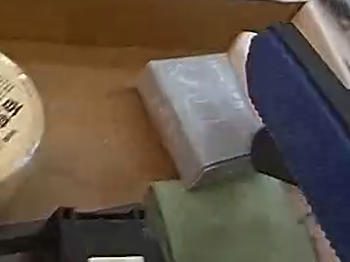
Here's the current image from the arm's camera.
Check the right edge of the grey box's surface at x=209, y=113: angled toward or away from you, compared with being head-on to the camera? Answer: Away from me.
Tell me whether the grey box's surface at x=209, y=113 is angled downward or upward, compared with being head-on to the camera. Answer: Upward.
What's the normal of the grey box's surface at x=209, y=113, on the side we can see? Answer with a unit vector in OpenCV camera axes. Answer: [0.36, -0.58, -0.73]
